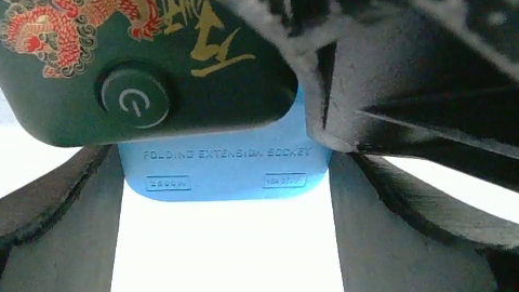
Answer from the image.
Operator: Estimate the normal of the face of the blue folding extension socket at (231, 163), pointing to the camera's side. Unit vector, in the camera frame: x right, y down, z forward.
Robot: (0.10, 0.70, -0.71)
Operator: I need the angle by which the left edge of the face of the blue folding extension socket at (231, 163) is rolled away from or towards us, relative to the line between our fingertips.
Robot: 4° towards
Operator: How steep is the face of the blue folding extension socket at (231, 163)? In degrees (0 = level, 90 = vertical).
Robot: 7°
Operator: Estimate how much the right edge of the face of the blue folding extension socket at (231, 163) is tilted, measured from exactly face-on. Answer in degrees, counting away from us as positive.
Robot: 4
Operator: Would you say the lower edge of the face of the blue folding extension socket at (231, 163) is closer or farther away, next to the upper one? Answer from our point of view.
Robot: farther away
